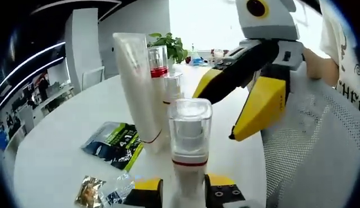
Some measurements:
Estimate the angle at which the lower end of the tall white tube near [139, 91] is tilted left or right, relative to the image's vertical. 13° right.
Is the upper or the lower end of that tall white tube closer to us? Upper.
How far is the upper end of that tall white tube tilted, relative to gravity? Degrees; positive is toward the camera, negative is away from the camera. -2
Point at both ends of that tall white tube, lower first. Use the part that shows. [157, 152] and [128, 29]
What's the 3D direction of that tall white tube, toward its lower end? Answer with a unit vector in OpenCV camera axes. [0.11, 0.90, 0.42]
